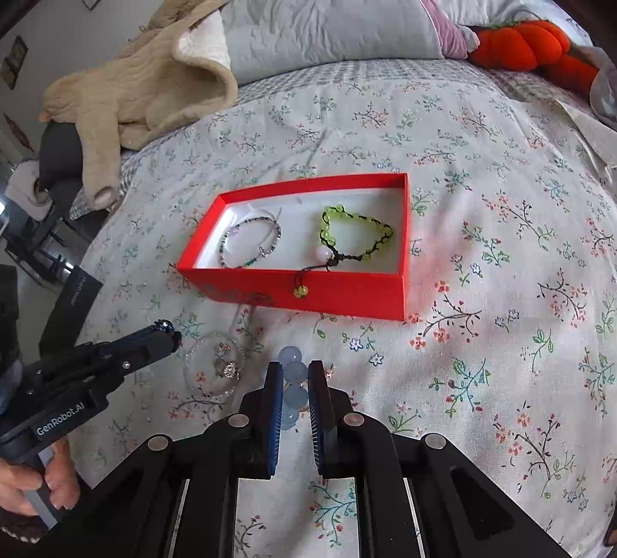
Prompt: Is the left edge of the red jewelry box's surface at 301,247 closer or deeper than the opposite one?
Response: deeper

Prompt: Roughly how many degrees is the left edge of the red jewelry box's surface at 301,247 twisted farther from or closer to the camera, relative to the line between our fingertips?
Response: farther from the camera by 25 degrees

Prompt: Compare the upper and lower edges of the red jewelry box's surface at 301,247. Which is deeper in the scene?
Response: the upper edge

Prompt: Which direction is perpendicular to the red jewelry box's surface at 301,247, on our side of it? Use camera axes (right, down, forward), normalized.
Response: x=-0.39, y=-0.52, z=-0.76

